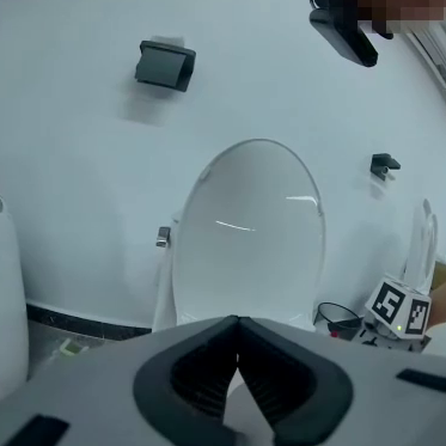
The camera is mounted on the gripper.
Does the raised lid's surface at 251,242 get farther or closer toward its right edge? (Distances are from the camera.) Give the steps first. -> Normal (right, down, forward): x=0.24, y=-0.01, z=-0.97
Result: farther
